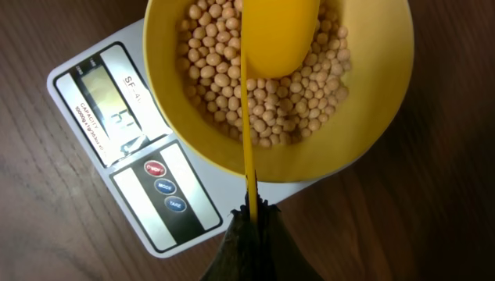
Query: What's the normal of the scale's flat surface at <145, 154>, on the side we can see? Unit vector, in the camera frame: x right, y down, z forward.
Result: (-0.02, 0.15, -0.99)
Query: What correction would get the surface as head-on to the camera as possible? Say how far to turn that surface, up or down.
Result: turn it up by 13°
